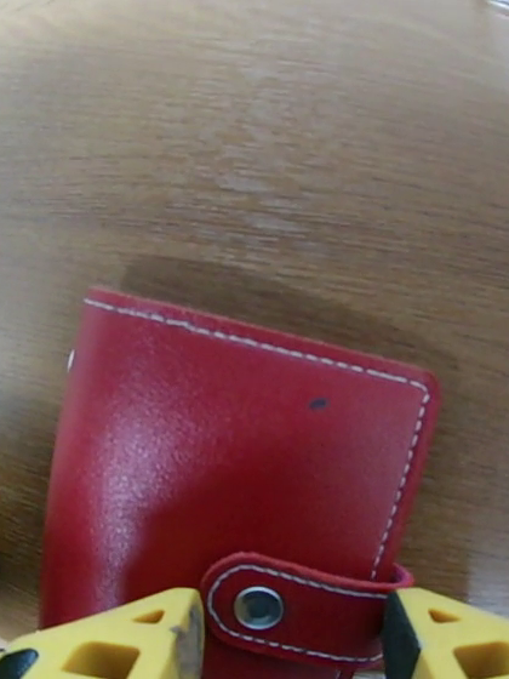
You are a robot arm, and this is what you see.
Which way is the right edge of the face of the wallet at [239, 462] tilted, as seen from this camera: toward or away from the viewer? Toward the viewer
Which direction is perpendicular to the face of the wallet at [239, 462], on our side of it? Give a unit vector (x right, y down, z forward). [-0.14, -0.07, -0.99]
